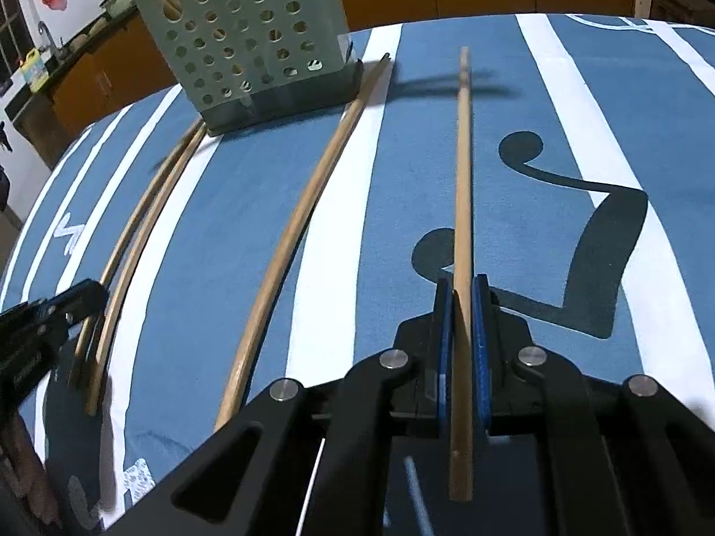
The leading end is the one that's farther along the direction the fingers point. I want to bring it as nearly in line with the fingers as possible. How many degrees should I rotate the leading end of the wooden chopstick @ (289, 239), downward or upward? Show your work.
Ends: upper (389, 54); lower (223, 433)
Axis, lower to upper (right, down, forward): (0.29, -0.87, 0.41)
Fingers: (0.27, -0.44, 0.86)
Result: turn it downward by 36°
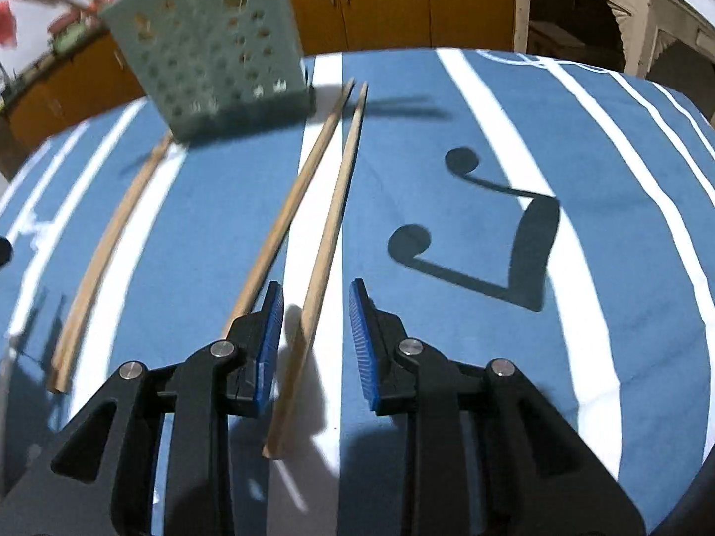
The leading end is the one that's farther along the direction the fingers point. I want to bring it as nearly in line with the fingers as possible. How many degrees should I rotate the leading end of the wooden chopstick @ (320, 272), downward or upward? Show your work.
Ends: upper (365, 82); lower (271, 459)
Axis, lower to upper (right, down, forward): (0.16, -0.87, 0.46)
Fingers: (-0.13, -0.43, 0.90)
Result: turn it downward by 38°
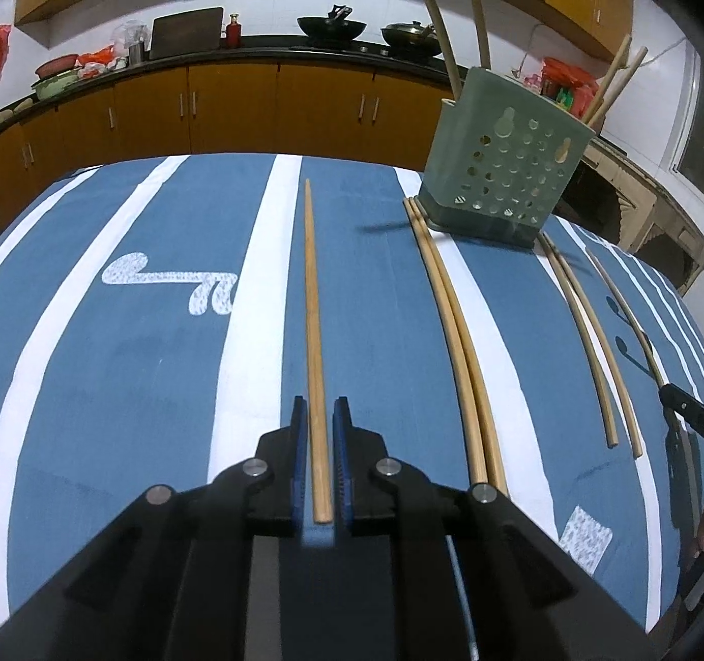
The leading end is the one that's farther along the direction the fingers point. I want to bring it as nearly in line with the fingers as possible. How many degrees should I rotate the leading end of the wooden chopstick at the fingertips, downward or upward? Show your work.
Ends: upper (307, 179); lower (322, 523)
Axis, lower to upper (right, down, forward): (-0.11, -0.77, 0.63)
Fingers: (-0.11, -0.26, 0.96)
Result: turn it downward by 35°
